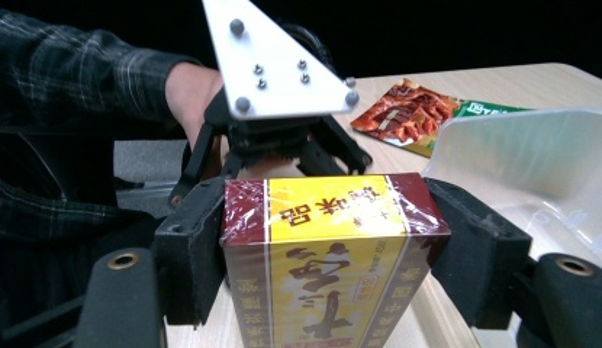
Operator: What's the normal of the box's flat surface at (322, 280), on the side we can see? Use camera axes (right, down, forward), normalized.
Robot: [0.11, 0.66, -0.74]
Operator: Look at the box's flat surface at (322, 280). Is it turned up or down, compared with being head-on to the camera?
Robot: Down.
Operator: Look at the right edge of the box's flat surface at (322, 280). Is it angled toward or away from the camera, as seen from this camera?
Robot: Away.
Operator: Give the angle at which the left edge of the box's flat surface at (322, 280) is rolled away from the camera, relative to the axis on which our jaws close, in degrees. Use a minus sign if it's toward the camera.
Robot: -5
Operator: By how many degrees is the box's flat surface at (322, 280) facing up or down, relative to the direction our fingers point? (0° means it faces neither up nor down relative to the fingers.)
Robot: Down by 24 degrees.
